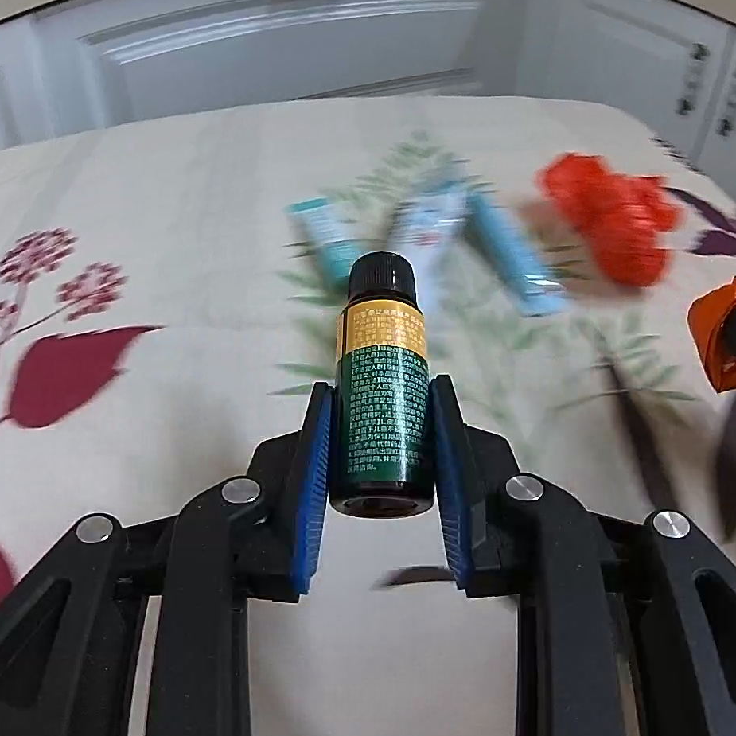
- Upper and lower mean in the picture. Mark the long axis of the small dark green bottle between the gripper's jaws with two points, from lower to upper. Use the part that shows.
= [379, 518] and [381, 251]
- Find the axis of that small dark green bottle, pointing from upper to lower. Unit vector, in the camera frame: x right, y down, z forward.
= (-0.02, 0.86, -0.51)
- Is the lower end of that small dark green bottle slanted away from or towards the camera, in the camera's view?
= towards
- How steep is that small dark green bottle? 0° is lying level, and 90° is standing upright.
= 6°
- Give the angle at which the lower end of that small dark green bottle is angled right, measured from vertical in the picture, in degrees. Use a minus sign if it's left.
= 0
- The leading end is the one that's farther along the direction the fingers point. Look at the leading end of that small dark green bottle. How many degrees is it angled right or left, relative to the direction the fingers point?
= 1° right
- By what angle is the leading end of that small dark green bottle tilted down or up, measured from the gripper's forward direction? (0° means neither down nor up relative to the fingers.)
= 33° up
